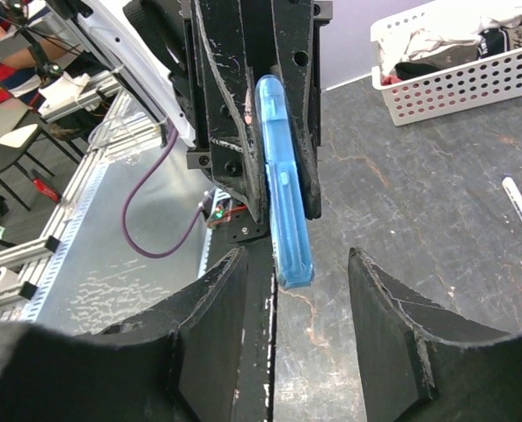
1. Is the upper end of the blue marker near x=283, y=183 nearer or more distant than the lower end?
More distant
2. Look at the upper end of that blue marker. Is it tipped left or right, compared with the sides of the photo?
Left
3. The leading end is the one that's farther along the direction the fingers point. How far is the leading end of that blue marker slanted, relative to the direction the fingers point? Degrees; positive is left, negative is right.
9
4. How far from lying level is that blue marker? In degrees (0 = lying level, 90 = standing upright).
28 degrees
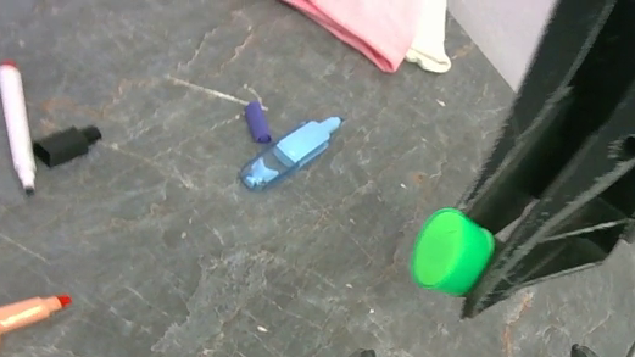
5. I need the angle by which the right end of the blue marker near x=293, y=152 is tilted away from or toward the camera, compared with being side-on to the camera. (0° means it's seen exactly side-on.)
40 degrees away from the camera
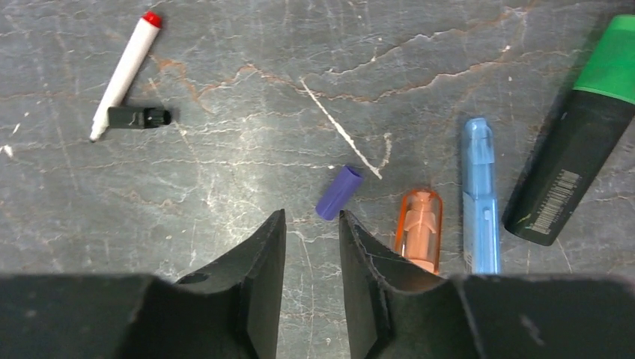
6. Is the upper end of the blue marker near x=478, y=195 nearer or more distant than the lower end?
Nearer
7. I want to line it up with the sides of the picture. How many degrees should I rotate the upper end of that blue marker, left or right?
Turn it 4 degrees right
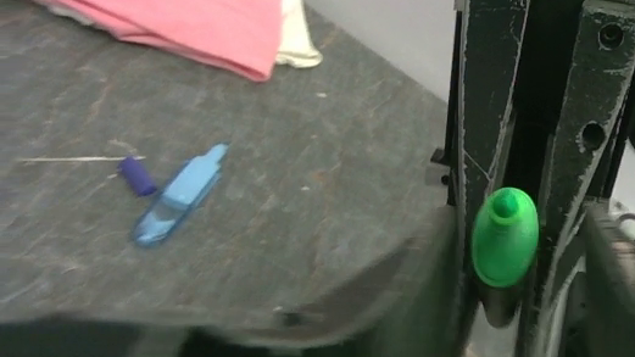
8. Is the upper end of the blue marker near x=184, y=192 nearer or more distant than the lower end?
More distant
